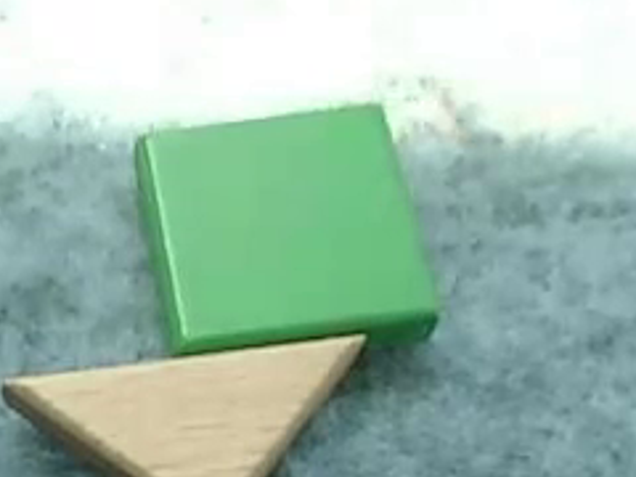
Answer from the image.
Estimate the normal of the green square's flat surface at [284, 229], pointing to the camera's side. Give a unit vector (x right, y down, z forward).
(0.15, -0.53, -0.83)
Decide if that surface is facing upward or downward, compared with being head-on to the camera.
upward
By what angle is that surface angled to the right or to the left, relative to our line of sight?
9 degrees to the right
